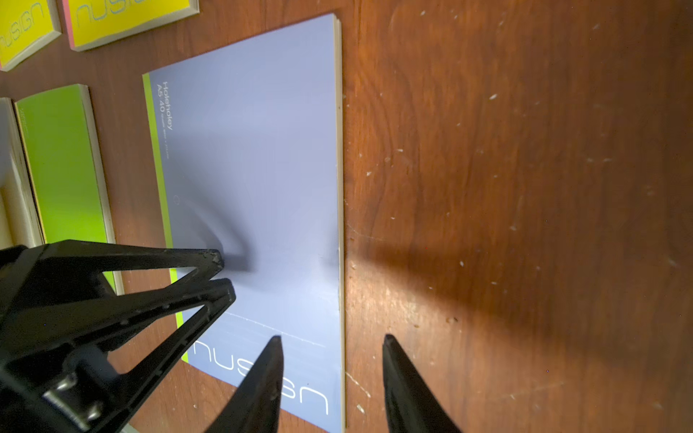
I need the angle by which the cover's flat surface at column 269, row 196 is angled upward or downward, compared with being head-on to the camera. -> 9 degrees down.
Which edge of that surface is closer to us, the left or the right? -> Right.
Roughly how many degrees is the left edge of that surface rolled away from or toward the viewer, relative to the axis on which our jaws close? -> 24 degrees away.
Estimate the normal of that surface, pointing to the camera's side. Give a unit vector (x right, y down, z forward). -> x=-0.38, y=0.19, z=-0.90
